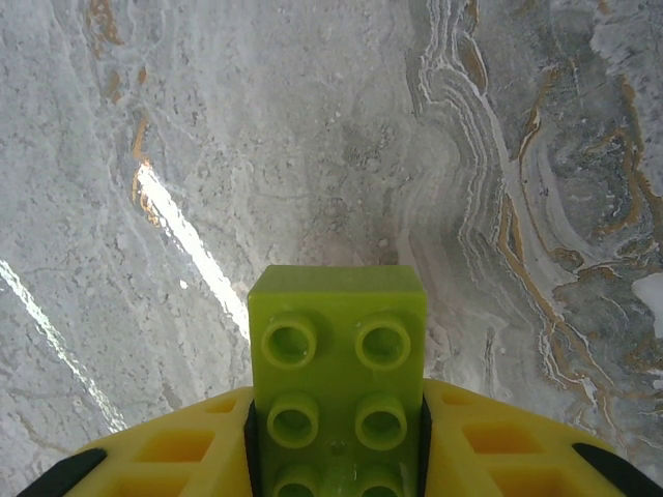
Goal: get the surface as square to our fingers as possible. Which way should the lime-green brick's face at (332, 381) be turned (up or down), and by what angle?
turn it down by 15 degrees
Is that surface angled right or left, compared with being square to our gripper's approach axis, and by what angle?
left by 1 degree
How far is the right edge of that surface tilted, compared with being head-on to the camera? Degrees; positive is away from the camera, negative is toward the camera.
-2
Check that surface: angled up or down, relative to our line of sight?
down
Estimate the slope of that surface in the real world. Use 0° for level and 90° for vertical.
4 degrees
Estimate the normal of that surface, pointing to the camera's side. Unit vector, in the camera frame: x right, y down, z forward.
x=-0.02, y=0.17, z=-0.98
